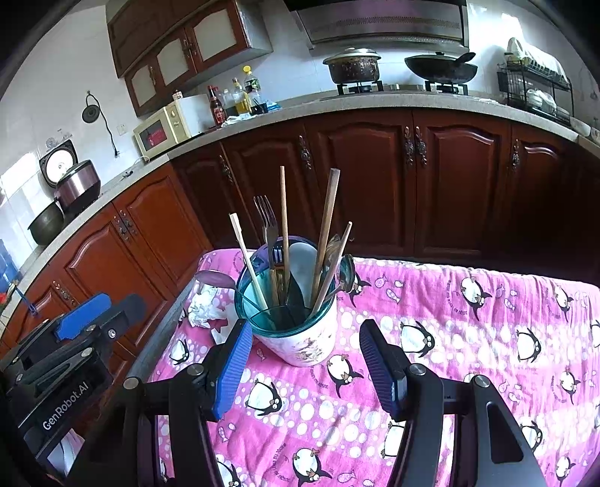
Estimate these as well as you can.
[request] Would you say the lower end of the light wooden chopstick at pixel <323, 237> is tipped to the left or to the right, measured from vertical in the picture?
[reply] Left.
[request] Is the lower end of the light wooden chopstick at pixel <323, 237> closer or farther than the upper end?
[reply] Farther.
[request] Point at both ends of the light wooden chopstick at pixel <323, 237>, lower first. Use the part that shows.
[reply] <311, 305> and <335, 168>
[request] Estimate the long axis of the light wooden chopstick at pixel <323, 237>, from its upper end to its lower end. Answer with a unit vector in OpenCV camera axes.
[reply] x=-0.10, y=0.87, z=0.49
